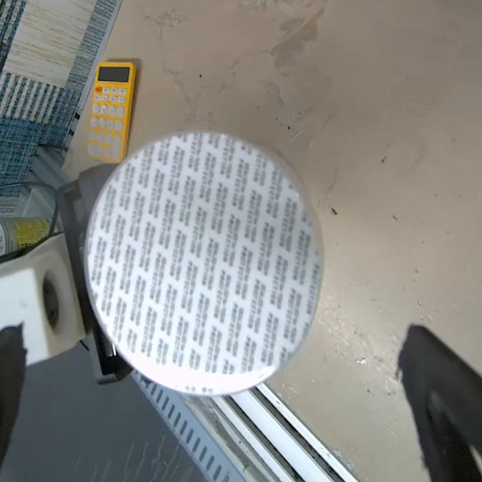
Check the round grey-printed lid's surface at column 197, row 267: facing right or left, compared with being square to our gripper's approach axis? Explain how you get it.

Normal (right, down, forward): x=-0.15, y=0.13, z=-0.98
Fingers: x=-0.05, y=-0.66, z=0.75
Result: Left

